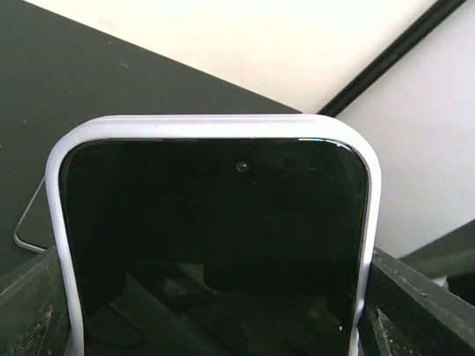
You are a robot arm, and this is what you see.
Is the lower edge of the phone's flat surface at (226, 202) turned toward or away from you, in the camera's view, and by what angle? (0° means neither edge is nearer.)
24° away.
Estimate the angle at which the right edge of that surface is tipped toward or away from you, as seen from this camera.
1° away.
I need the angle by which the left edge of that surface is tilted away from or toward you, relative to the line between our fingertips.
0°.
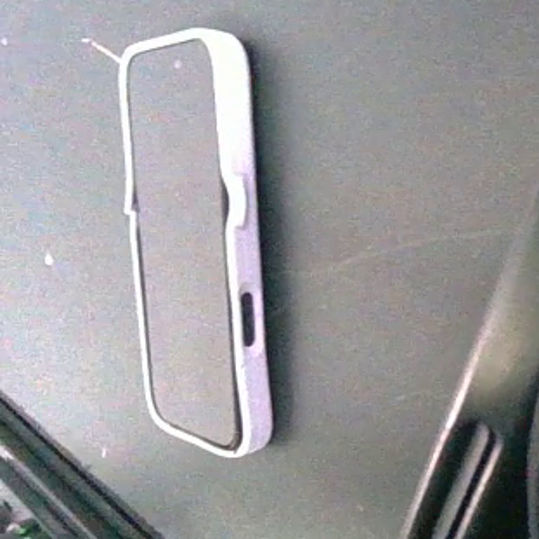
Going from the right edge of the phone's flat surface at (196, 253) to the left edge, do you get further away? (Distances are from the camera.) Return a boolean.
True
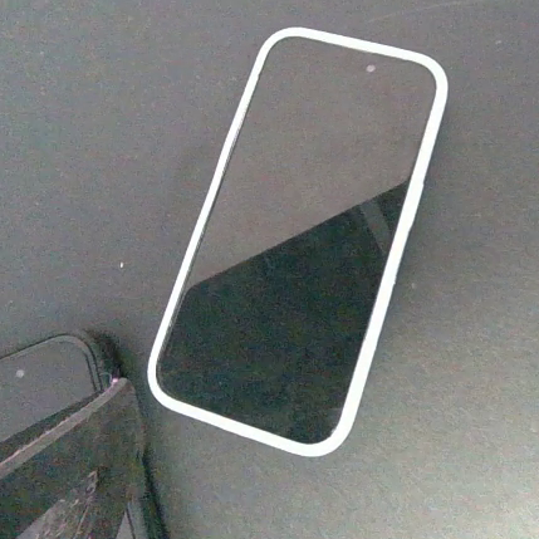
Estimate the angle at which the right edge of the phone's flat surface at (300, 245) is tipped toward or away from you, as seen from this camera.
12° toward.
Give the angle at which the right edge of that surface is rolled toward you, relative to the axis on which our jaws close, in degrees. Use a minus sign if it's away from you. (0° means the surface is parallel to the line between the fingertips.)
4
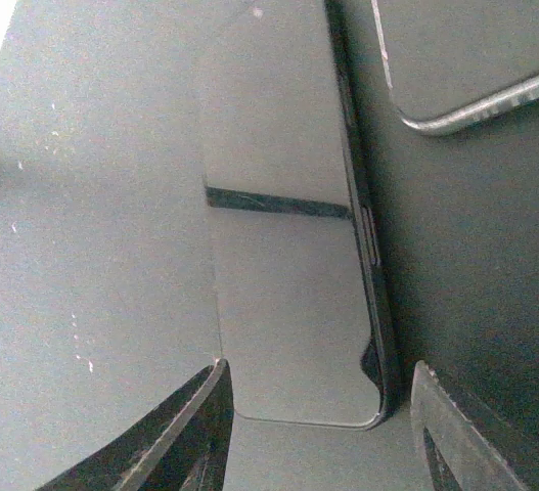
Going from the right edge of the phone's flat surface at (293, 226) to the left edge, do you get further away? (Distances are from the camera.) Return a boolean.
True
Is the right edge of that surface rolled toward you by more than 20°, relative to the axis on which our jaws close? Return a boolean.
True
